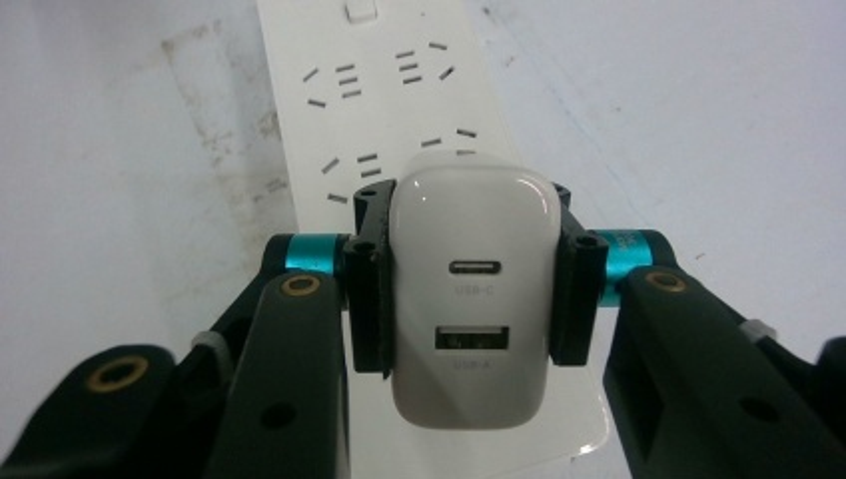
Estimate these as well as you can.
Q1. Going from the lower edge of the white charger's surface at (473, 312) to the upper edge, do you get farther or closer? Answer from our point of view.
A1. Closer.

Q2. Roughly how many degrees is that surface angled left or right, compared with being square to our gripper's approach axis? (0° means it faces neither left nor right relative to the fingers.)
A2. 0 degrees.

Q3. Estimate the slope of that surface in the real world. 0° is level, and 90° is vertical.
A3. 27 degrees.

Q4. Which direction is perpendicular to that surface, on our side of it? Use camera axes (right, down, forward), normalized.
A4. x=0.00, y=0.20, z=-0.98

